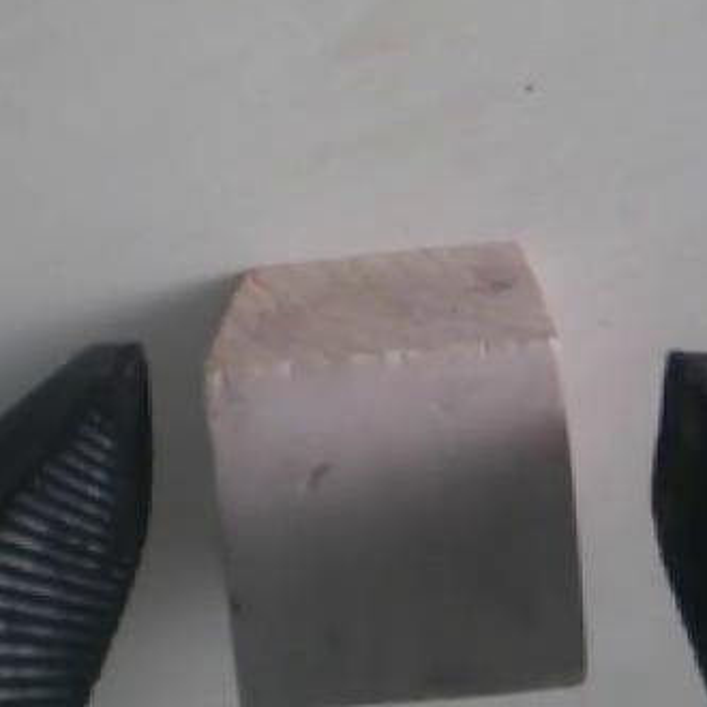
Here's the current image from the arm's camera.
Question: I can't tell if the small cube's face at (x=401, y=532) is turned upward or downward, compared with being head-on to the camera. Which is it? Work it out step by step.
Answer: Normal (right, down, forward): [-0.03, 0.32, -0.95]
Result: Down

